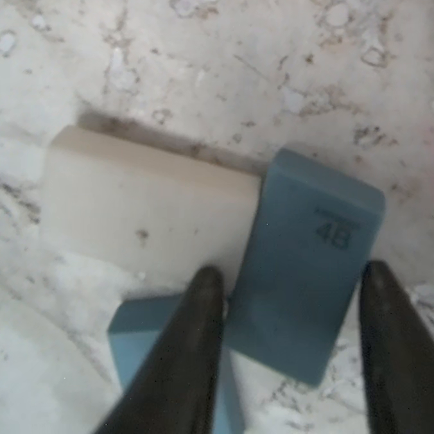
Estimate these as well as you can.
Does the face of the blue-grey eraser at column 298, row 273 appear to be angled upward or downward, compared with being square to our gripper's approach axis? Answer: up
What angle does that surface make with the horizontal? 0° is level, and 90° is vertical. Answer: 4°
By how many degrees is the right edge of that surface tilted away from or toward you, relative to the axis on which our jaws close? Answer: 4° toward
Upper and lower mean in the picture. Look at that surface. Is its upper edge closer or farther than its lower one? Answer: closer
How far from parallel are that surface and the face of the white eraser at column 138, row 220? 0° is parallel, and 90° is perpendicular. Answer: 3°
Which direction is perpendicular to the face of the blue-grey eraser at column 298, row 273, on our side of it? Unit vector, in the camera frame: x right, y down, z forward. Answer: (-0.21, 0.53, -0.82)
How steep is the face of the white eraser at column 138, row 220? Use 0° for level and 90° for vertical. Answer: 2°
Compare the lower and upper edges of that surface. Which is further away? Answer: lower
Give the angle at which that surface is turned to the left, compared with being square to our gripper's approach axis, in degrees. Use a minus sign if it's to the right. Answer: 2
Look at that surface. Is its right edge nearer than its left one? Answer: yes
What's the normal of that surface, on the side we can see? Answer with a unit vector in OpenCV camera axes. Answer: (-0.17, 0.58, -0.80)
